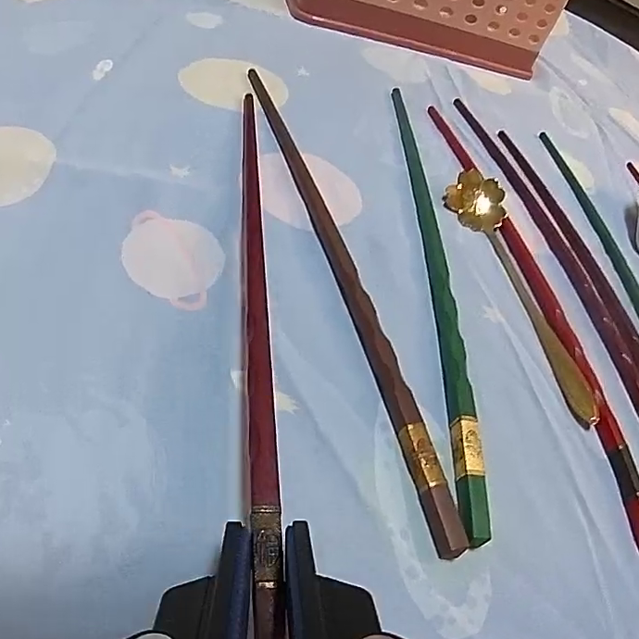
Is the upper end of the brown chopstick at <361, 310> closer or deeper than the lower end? Deeper.
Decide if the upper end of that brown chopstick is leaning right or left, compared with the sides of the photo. Left.
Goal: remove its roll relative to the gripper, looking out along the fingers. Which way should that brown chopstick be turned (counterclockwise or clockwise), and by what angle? Turn it 19° clockwise.
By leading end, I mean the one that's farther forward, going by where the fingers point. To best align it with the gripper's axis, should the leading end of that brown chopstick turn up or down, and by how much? Turn it 46° down.
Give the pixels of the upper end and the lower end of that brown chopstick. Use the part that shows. <250, 70> and <456, 557>
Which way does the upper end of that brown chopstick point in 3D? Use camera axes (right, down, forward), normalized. x=-0.29, y=-0.79, z=0.54
